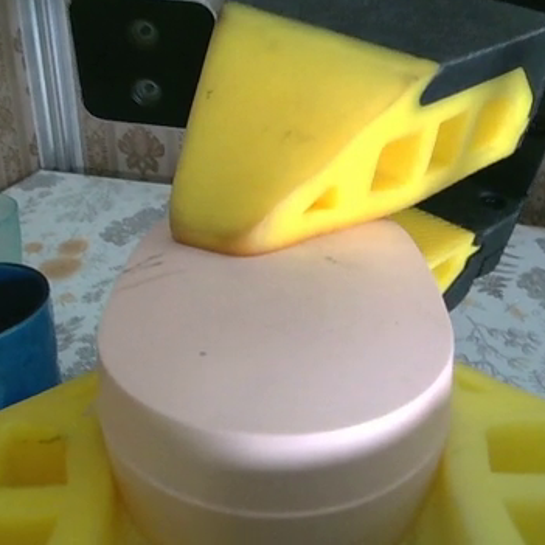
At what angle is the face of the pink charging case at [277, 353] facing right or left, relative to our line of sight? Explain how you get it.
Normal (right, down, forward): x=0.03, y=-0.82, z=-0.57
Result: right by 3 degrees
